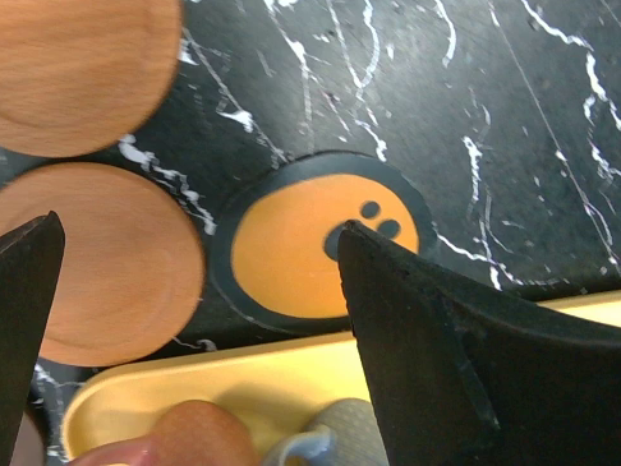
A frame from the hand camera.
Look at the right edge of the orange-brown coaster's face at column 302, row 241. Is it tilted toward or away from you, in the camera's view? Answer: Away
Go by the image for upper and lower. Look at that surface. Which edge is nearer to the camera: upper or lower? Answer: Upper
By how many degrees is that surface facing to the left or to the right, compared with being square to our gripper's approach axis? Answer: 3 deg right
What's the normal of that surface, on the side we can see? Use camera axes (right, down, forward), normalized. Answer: x=0.23, y=0.47, z=-0.85
